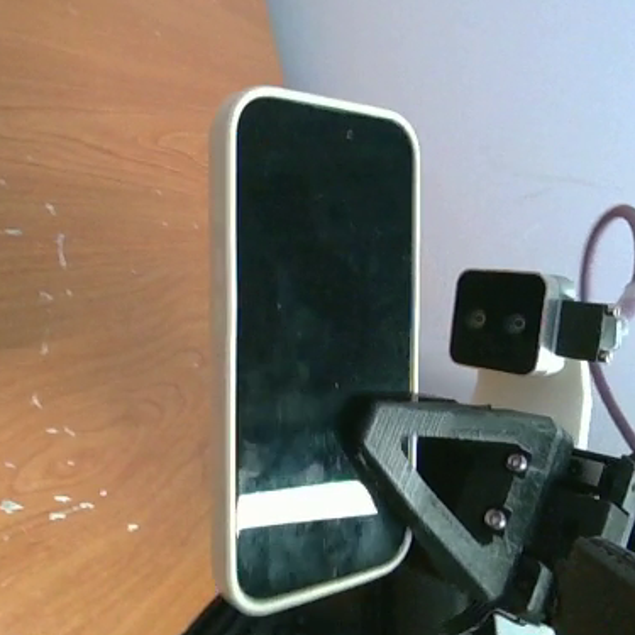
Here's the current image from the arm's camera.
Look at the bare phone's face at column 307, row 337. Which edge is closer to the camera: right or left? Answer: left
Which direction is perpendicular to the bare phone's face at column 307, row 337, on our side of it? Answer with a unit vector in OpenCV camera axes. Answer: [0.66, 0.06, -0.75]
